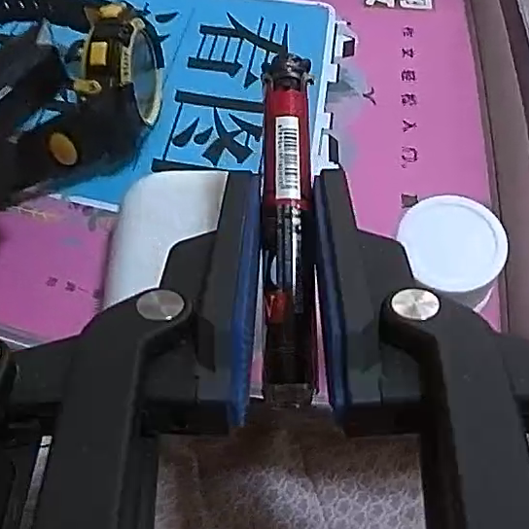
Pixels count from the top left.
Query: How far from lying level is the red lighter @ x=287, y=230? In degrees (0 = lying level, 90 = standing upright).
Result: 8°
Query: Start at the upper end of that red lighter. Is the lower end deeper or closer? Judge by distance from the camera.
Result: closer
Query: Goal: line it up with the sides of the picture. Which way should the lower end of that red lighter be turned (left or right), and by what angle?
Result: 0°
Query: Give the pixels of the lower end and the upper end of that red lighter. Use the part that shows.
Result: x=286, y=406 and x=288, y=52
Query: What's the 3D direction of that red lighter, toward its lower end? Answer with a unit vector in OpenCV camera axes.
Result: x=-0.02, y=0.96, z=-0.28
